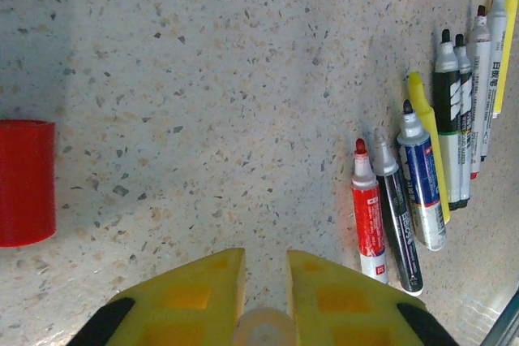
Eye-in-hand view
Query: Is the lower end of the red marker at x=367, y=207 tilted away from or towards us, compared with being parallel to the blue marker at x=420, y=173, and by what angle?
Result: towards by 7 degrees
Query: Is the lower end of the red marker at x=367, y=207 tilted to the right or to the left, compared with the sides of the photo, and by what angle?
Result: right by 6 degrees
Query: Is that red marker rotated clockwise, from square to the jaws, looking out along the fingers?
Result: nope
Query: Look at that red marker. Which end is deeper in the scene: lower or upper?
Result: lower
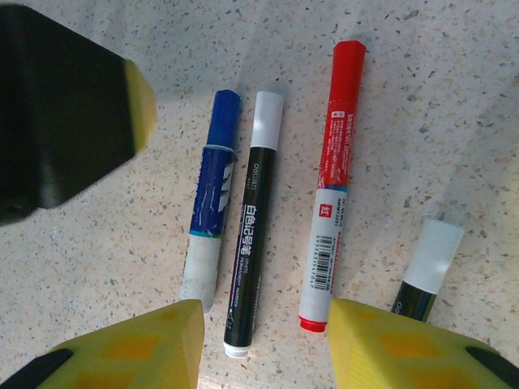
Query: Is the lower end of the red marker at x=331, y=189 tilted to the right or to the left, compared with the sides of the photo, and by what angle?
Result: left by 8 degrees
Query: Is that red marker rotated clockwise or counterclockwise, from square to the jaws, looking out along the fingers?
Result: CW
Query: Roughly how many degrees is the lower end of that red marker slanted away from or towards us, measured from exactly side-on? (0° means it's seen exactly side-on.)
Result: towards by 8 degrees
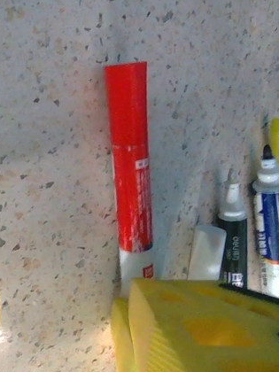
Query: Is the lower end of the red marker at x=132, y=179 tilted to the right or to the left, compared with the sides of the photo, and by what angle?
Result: right by 4 degrees
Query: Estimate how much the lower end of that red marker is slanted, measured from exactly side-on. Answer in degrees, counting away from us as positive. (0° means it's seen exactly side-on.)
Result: 17
